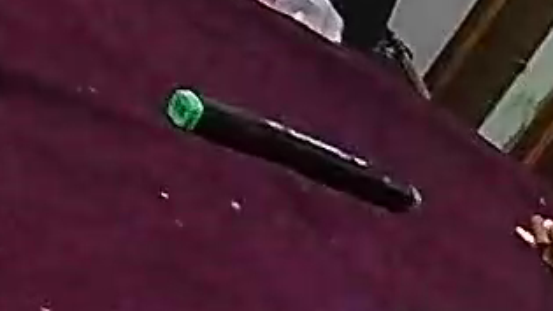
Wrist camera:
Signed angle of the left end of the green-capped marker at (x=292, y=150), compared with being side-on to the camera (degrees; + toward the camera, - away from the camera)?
46
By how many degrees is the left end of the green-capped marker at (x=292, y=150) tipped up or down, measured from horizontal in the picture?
Up by 22°.
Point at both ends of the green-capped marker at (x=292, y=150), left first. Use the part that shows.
(x=164, y=102) and (x=418, y=205)
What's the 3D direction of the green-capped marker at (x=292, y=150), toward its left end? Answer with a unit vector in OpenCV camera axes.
[-0.68, -0.22, -0.70]
